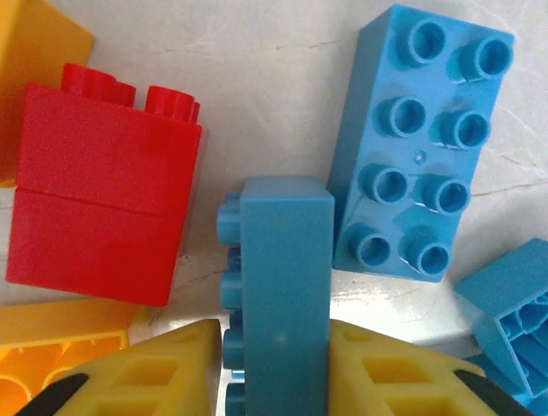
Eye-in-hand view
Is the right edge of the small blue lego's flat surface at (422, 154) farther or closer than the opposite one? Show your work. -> Normal (right, down, forward): (0.13, 0.20, -0.97)
Result: Farther.
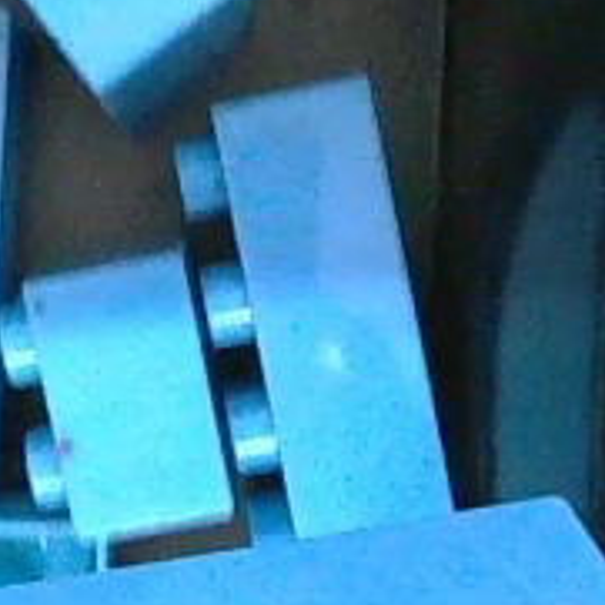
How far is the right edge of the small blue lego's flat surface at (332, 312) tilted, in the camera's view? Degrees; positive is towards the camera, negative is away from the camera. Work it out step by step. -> Normal (right, down, forward): (0.06, 0.04, -1.00)
Result: -5
